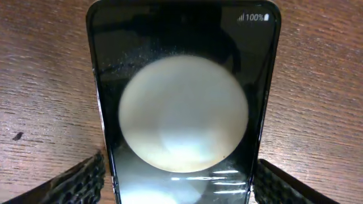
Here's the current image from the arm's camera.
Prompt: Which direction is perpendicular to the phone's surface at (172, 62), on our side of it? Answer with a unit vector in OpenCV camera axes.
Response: x=0.01, y=0.26, z=-0.97

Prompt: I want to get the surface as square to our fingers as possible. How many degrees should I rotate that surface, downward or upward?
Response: turn it 11° down

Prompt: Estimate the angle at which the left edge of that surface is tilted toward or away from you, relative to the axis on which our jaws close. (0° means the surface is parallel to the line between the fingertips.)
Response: 1° toward

